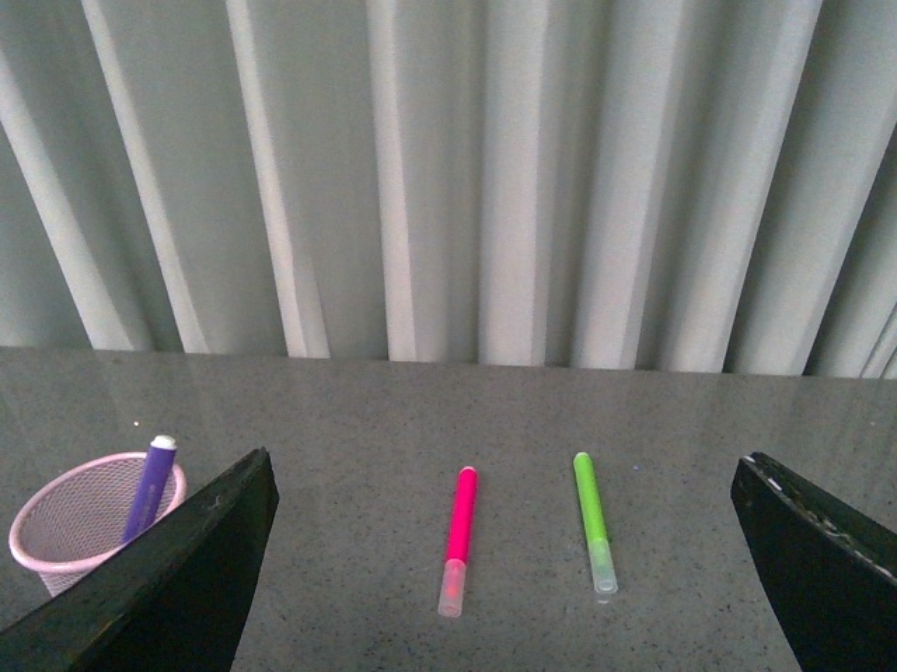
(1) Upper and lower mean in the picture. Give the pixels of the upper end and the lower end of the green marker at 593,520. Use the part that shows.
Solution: 580,452 and 606,593
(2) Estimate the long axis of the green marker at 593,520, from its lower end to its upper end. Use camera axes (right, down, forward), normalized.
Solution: x=0.08, y=-0.50, z=0.87
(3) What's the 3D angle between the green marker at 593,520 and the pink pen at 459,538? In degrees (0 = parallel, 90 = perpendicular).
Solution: 4 degrees
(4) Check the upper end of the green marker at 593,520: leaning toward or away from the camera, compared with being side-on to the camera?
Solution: away from the camera
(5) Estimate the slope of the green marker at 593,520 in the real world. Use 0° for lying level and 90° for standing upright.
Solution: 1 degree
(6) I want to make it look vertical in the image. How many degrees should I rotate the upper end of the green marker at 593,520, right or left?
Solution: turn it right by 11 degrees
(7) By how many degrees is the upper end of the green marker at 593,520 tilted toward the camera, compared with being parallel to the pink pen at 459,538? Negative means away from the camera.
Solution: -1
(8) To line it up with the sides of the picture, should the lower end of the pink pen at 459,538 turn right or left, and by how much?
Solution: turn it right by 8 degrees
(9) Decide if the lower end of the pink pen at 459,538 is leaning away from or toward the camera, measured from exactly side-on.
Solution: toward the camera
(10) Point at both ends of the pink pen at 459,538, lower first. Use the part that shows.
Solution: 449,616 and 469,466
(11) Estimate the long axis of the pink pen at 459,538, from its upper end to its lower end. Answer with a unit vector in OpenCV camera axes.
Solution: x=-0.13, y=0.53, z=-0.84
